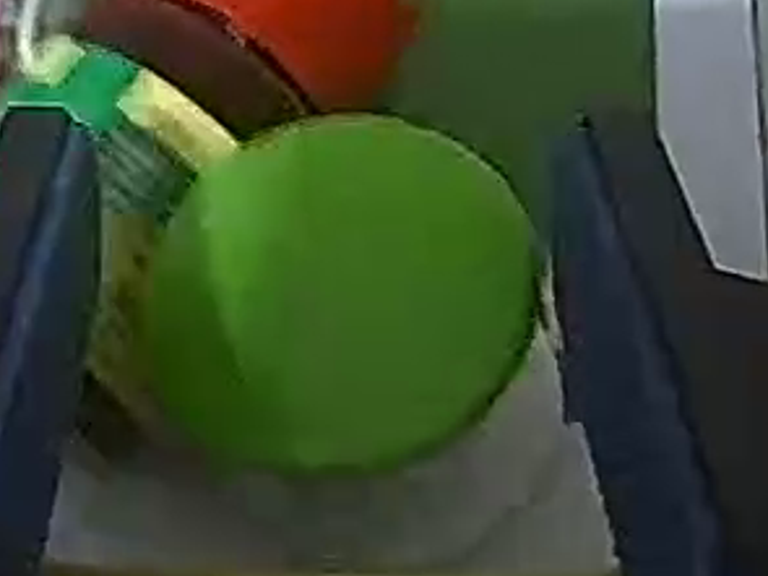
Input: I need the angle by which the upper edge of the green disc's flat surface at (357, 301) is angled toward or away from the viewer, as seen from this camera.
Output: 17 deg away from the viewer
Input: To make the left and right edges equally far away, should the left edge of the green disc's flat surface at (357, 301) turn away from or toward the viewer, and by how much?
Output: Turn it 6 deg toward the viewer
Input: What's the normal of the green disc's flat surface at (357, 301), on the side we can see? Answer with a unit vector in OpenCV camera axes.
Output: [-0.08, -0.30, -0.95]
